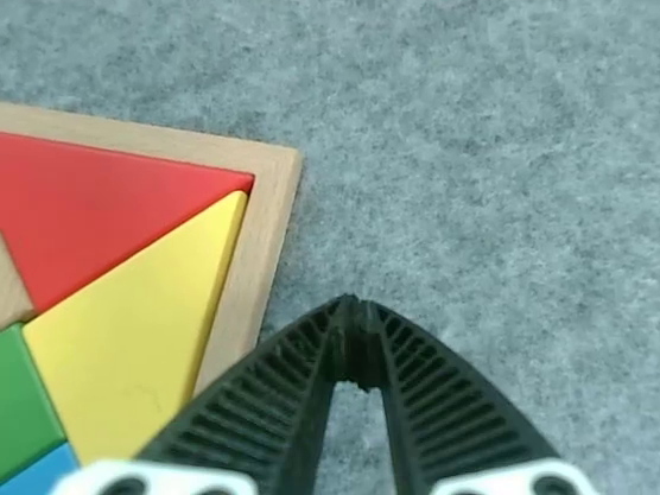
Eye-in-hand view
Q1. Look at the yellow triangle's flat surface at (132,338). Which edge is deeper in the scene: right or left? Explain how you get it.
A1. Normal (right, down, forward): x=-0.18, y=-0.22, z=-0.96
Result: the left edge

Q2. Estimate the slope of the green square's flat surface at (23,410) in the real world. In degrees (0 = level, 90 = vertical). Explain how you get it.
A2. Normal (right, down, forward): x=-0.11, y=-0.26, z=-0.96
Up: x=-0.20, y=-0.20, z=-0.96
Result: 6°

